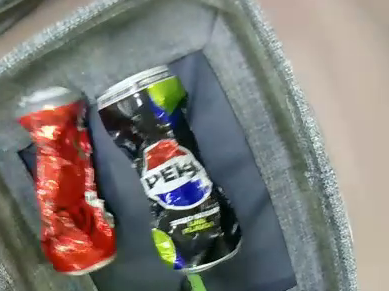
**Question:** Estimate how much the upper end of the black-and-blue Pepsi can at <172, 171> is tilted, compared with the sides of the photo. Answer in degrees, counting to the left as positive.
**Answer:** 22

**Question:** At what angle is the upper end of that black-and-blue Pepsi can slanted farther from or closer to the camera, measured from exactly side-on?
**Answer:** 7° closer to the camera

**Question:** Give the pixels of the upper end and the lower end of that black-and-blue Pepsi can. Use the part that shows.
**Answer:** <130, 76> and <209, 268>

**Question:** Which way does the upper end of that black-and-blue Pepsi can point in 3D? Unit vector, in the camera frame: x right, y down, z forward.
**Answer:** x=-0.38, y=-0.92, z=-0.06

